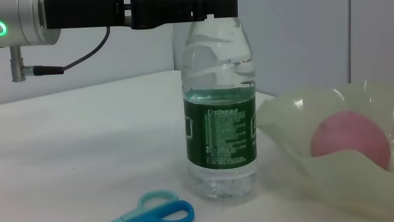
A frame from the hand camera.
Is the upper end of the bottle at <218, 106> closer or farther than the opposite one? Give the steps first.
Ends: upper <213, 16>; lower <224, 200>
Axis, lower to upper (right, down, forward): x=-0.06, y=-0.98, z=-0.20
Result: closer

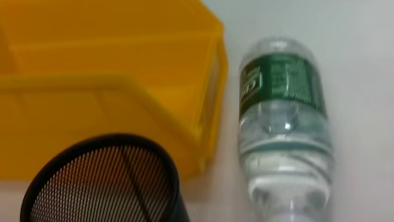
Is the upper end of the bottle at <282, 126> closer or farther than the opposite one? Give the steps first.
Ends: upper <271, 38>; lower <294, 221>
Axis, lower to upper (right, down, forward): x=0.03, y=-0.77, z=0.64
Result: farther

